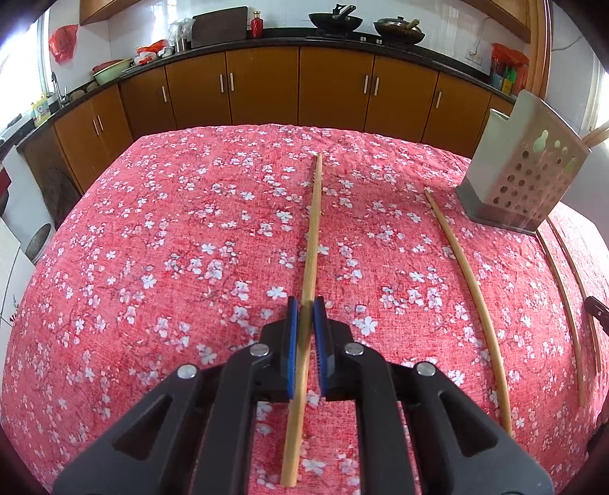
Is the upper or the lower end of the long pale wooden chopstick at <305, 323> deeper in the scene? The upper end
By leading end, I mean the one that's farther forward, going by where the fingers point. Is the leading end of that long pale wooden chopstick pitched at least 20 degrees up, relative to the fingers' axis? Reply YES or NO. YES
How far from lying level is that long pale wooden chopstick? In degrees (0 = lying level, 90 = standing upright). 0 degrees
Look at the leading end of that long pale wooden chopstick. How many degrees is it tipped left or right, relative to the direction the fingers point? 7 degrees right
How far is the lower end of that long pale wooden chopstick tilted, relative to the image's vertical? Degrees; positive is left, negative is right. 5
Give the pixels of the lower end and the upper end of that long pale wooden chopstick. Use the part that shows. <288, 487> and <319, 153>
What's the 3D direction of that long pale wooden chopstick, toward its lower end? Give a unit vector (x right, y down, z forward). [-0.09, 0.78, -0.62]
